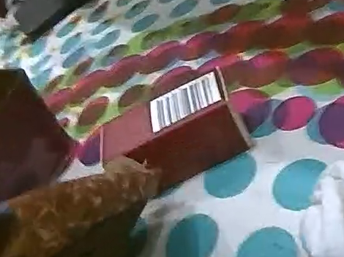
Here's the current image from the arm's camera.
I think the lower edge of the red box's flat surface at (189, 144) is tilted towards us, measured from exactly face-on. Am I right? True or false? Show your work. Normal (right, down, forward): x=0.11, y=0.62, z=-0.78
Result: false
